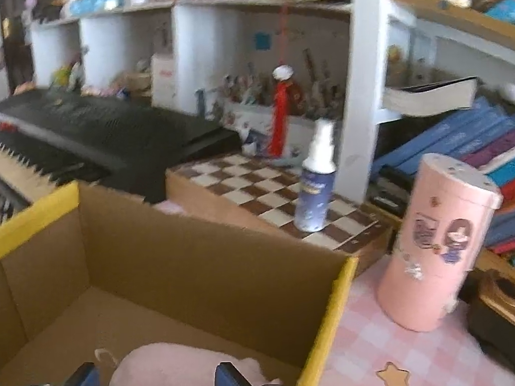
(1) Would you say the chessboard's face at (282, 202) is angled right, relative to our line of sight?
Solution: Yes
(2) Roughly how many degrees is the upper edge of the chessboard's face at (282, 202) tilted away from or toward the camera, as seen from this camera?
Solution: 64 deg away
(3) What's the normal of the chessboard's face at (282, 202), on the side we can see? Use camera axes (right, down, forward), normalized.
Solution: (0.10, -0.90, -0.42)
